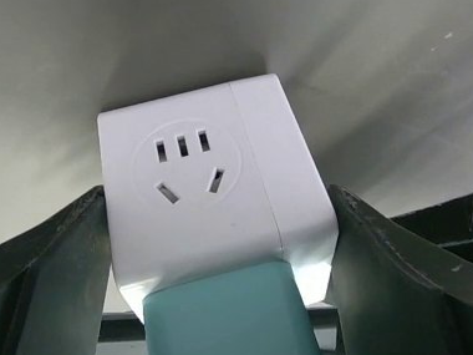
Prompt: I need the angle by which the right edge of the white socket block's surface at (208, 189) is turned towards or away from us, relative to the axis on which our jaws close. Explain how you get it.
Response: Normal (right, down, forward): (-0.04, -0.51, -0.86)
Line between the fingertips: (1.00, 0.00, 0.02)
Result: 3 degrees towards us

